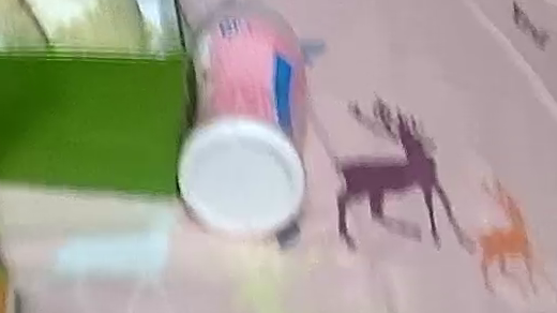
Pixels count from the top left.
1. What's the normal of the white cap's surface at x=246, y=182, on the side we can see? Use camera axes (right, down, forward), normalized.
(-0.02, 0.54, -0.84)
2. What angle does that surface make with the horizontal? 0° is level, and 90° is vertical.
89 deg
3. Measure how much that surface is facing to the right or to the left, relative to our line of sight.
5 deg to the left
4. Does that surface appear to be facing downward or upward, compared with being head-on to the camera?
downward
